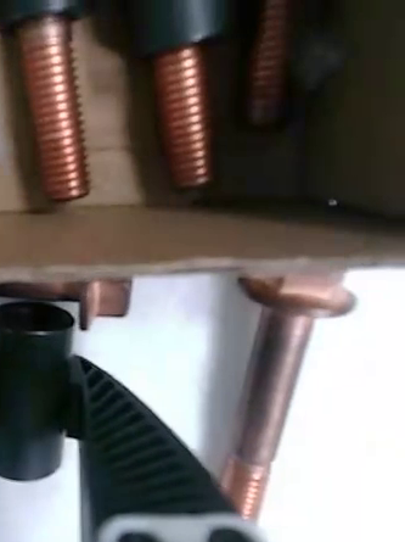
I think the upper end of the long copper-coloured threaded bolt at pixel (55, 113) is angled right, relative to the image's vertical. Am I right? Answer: nope
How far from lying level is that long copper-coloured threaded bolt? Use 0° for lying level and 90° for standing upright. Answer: 3 deg
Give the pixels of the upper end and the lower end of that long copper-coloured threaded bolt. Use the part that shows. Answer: (40, 17) and (68, 200)
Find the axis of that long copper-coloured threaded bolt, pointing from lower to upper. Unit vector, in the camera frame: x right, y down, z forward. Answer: [-0.10, -0.97, -0.22]
